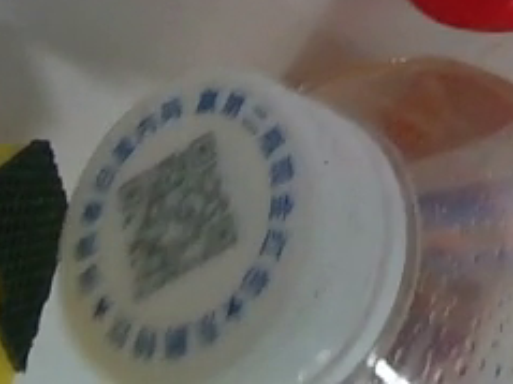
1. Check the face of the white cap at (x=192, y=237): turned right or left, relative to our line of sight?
left
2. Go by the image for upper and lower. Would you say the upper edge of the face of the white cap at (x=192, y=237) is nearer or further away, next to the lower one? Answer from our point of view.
further away
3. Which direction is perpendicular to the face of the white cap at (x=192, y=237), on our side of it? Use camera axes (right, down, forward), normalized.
[-0.52, -0.22, -0.82]
